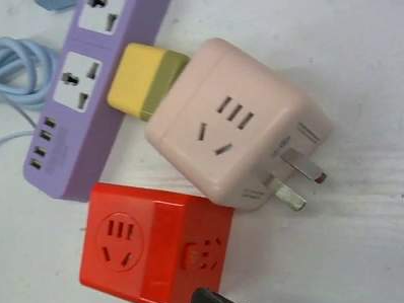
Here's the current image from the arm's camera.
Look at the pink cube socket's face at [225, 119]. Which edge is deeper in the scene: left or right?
left

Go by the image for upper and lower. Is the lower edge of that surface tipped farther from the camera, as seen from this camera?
no

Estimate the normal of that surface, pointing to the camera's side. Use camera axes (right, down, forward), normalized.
(-0.42, -0.17, -0.89)

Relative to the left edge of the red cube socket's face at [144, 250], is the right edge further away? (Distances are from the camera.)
no

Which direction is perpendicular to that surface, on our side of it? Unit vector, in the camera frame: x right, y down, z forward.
(-0.43, -0.17, -0.89)

